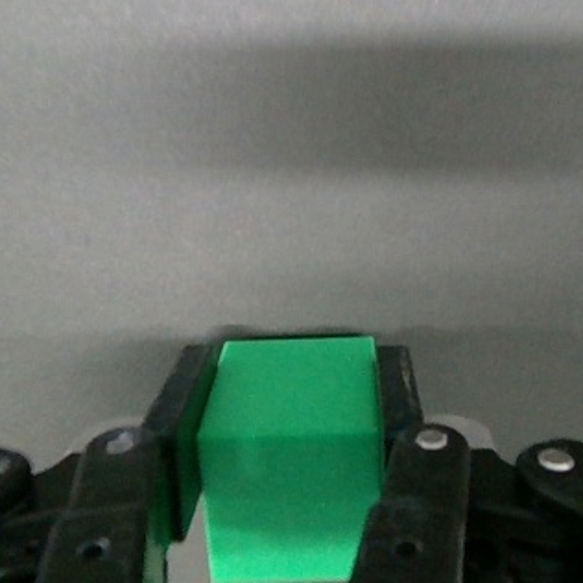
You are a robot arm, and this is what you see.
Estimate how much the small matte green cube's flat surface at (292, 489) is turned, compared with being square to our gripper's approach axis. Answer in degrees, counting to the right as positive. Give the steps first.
Normal (right, down, forward): (-0.04, 0.35, -0.94)
Fingers: (0.07, -0.28, 0.96)
Result: 2

